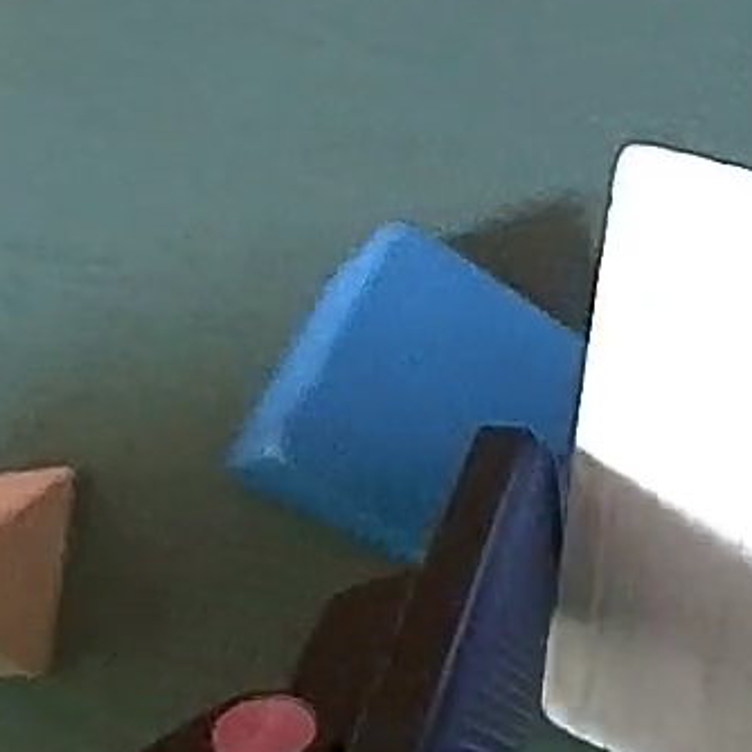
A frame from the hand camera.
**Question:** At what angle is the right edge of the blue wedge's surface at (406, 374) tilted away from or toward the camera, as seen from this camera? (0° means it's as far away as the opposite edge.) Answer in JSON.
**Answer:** {"direction": "away", "degrees": 8}

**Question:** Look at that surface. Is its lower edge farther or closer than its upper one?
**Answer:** closer

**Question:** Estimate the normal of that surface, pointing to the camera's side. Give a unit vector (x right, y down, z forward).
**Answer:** (0.11, -0.20, -0.97)

